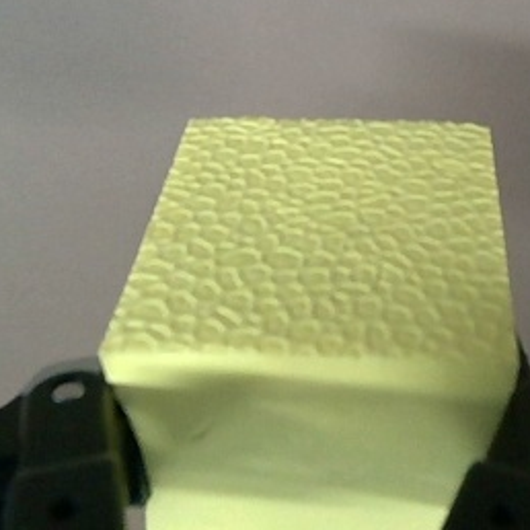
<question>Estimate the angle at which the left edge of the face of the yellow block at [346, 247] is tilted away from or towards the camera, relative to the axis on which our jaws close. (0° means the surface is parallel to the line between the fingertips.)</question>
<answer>towards the camera by 1°</answer>
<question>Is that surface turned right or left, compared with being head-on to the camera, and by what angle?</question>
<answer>left by 2°</answer>
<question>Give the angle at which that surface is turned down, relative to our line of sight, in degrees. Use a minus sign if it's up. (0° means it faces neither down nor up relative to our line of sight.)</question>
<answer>-47</answer>
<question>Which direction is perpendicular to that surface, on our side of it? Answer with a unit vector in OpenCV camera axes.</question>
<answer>x=-0.08, y=-0.72, z=-0.69</answer>
